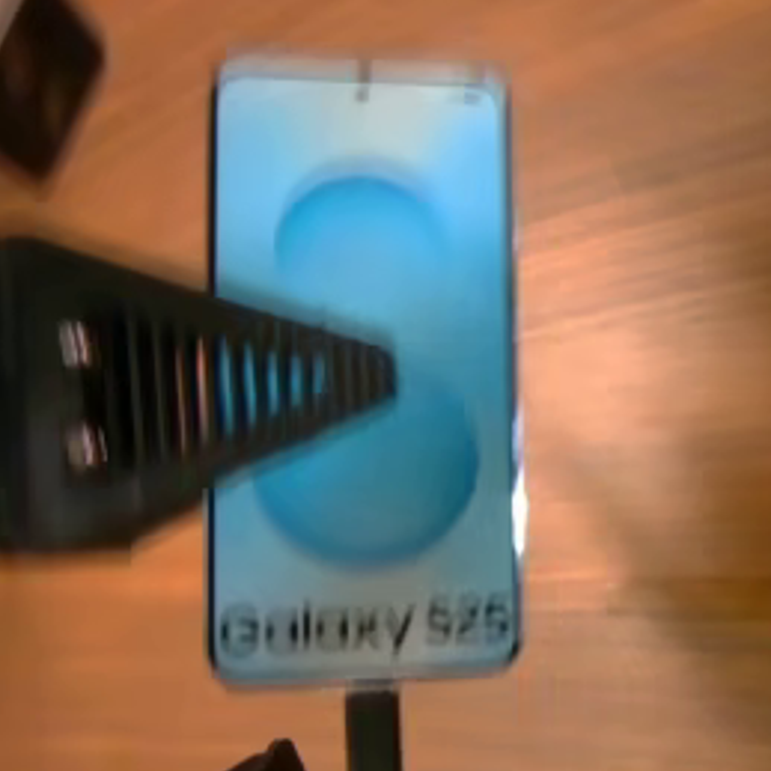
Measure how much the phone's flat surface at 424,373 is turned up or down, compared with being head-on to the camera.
10 deg up

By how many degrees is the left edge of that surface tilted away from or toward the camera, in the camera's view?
7 deg away from the camera

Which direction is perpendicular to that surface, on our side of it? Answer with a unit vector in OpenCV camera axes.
[-0.16, -0.16, -0.97]

